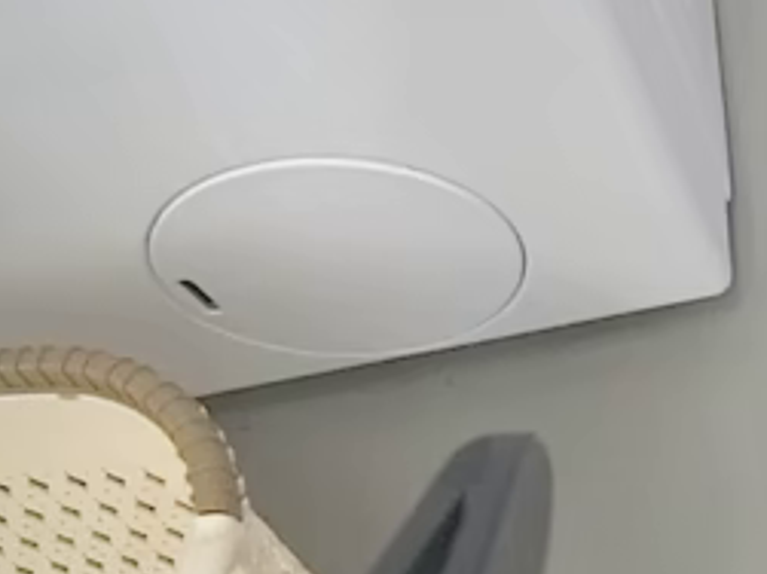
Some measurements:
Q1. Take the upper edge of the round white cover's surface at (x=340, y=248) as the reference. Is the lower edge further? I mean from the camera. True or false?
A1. True.

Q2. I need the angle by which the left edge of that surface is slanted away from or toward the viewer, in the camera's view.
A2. 4° away from the viewer.

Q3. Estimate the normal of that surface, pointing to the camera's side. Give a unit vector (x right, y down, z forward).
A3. [-0.02, 0.86, -0.52]

